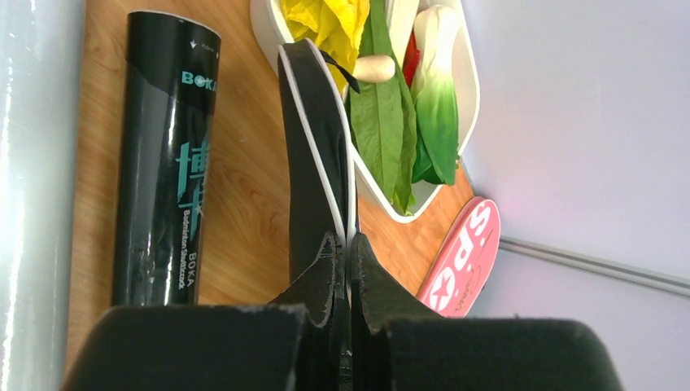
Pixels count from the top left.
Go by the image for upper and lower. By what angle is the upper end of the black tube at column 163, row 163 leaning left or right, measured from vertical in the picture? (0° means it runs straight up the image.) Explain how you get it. Ends: upper column 178, row 16; lower column 151, row 307
Result: 5° right
